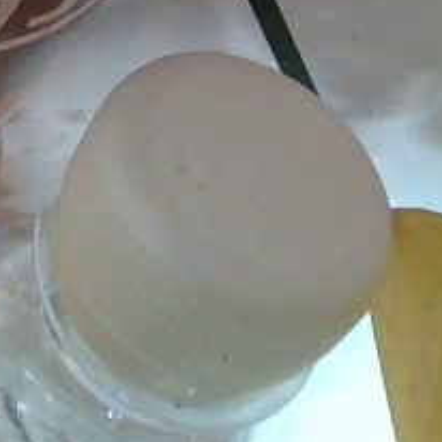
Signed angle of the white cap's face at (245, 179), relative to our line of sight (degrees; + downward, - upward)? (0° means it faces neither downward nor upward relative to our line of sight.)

-26

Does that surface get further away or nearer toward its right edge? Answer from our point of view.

further away

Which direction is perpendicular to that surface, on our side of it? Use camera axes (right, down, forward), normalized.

x=0.24, y=-0.38, z=-0.89

